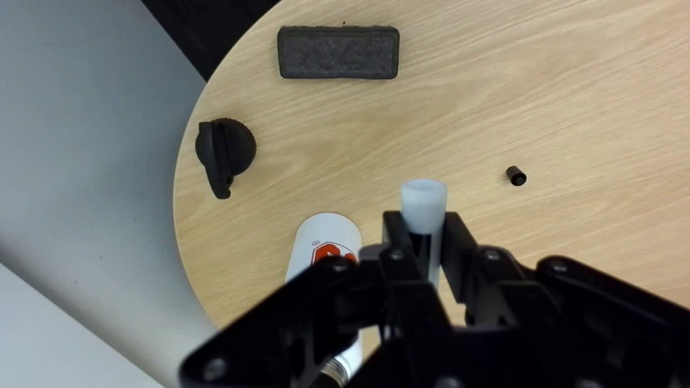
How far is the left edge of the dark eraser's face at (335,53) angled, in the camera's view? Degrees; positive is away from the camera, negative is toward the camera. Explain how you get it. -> Normal (right, down, forward): x=-0.05, y=0.42, z=-0.91
Result: 4
